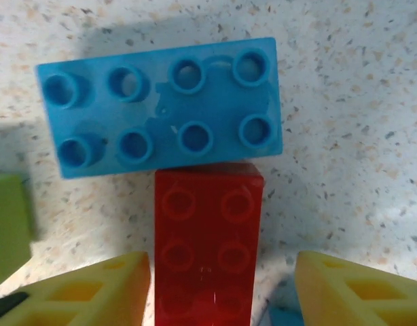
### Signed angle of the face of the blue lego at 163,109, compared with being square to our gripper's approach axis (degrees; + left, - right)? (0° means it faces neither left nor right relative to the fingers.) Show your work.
Normal (right, down, forward): (-0.06, 0.19, -0.98)
Fingers: (0.04, -0.43, 0.90)
Result: 1

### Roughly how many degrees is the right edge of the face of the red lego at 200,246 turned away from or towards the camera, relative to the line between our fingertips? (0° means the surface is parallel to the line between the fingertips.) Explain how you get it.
Normal (right, down, forward): (-0.01, 0.20, -0.98)
Line between the fingertips: (1.00, -0.01, -0.05)
Result: away by 2°

